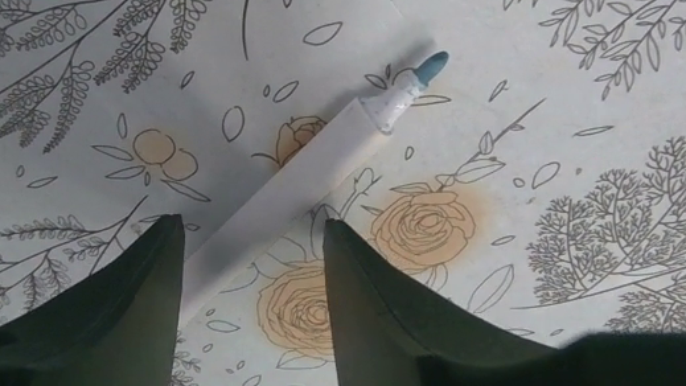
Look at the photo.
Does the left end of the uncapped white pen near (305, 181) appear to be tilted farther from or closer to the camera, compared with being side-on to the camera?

farther from the camera

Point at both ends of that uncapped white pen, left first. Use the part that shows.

(164, 308) and (447, 53)

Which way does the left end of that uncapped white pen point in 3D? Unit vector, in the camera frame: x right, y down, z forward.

[-0.69, 0.60, 0.40]

